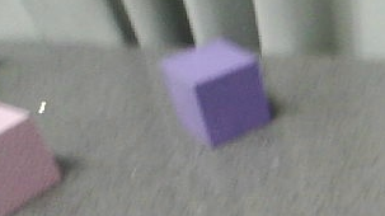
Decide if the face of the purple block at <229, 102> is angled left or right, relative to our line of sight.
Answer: Right.
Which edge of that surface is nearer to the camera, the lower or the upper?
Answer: Upper.
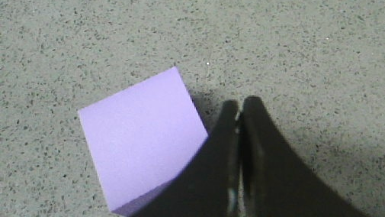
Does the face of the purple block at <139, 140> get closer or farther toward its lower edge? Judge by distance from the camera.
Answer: Closer.
